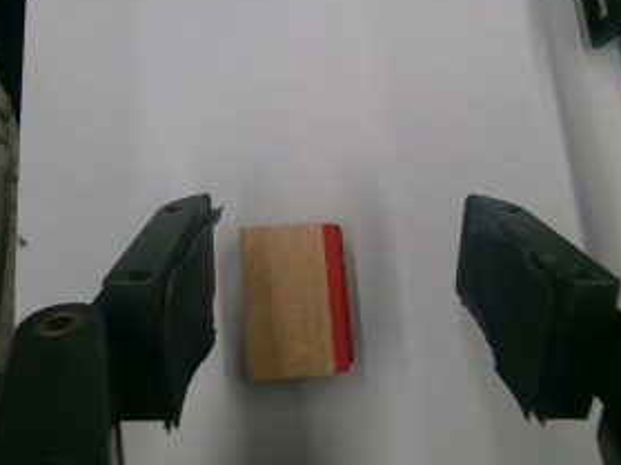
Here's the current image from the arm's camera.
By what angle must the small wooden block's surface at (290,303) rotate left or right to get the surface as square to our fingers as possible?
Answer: Turn it right by 4 degrees.
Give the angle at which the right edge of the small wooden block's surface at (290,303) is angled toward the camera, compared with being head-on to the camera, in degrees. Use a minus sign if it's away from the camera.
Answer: 4
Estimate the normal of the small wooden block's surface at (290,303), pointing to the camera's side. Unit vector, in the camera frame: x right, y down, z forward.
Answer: (-0.02, -0.06, -1.00)
